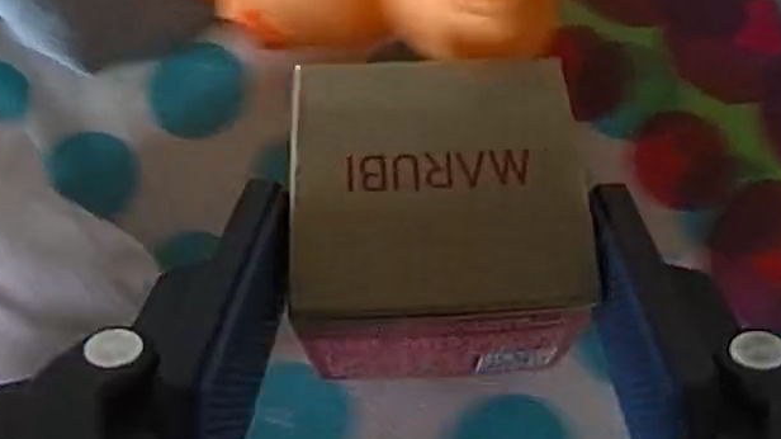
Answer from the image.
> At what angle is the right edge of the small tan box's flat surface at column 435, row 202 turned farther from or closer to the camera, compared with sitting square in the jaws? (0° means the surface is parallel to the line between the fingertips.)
closer by 1°
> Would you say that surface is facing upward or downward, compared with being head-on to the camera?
up
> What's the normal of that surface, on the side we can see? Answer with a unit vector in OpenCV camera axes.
x=-0.07, y=-0.32, z=-0.95
